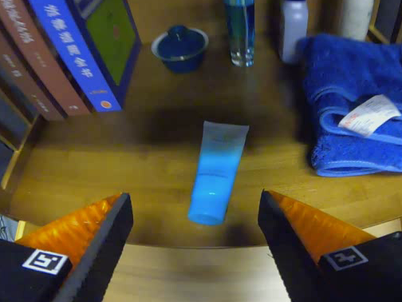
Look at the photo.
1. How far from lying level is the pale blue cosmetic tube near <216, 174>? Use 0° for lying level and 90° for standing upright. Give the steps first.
Ends: upper <225, 123>; lower <205, 224>
Axis, lower to upper (right, down, forward): x=0.18, y=-0.82, z=0.54
Up: x=-0.14, y=-0.47, z=-0.87
Result: 7°
